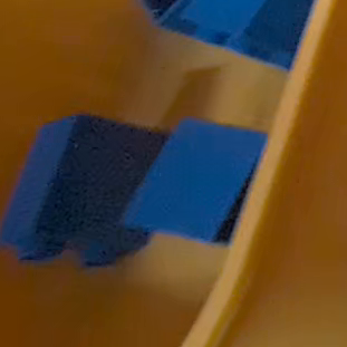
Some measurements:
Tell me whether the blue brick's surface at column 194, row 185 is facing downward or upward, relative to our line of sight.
Up.
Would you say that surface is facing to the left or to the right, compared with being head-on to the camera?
Left.
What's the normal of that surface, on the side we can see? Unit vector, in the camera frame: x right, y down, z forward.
[-0.78, -0.27, -0.57]
